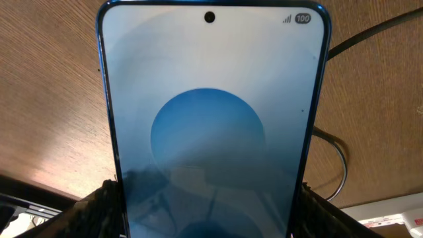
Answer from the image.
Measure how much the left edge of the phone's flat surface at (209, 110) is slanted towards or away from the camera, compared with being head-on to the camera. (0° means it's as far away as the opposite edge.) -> away by 4 deg
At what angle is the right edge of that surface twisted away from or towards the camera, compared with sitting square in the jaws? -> towards by 3 deg
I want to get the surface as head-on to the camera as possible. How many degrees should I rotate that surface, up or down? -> turn it up by 16 deg
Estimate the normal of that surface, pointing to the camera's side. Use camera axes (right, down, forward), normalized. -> [-0.06, 0.31, -0.95]
